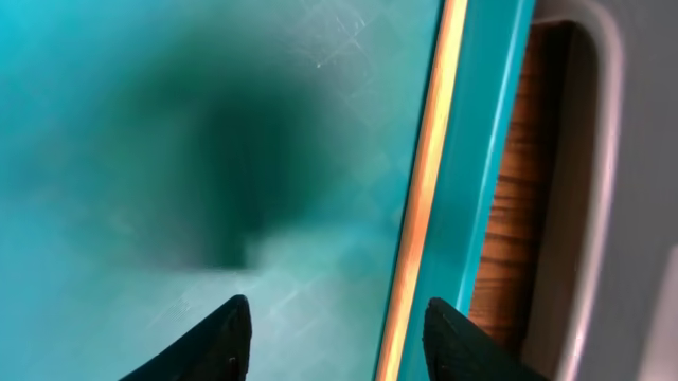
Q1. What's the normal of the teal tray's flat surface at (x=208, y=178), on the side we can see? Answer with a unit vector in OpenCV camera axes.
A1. x=0.16, y=0.24, z=-0.96

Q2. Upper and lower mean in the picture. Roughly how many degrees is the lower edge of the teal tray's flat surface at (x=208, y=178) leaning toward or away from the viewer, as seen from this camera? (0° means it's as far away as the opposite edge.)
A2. 12 degrees away

